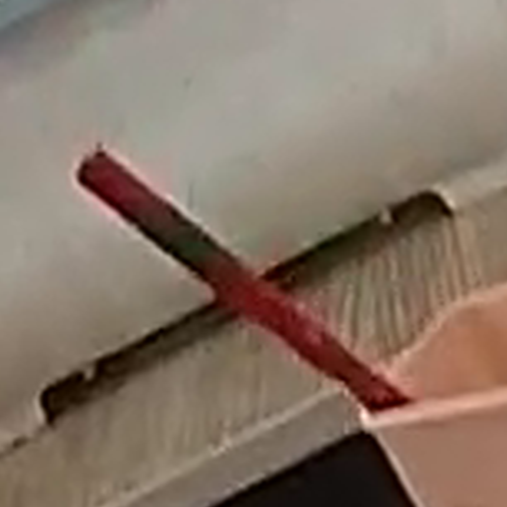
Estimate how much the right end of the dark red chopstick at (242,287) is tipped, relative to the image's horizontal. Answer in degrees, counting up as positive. -38
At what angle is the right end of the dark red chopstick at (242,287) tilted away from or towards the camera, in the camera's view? Away by 10°.
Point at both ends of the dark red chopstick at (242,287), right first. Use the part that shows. (406,413) and (80,159)
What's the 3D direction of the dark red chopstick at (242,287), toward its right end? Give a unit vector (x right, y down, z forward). x=0.78, y=0.60, z=0.17
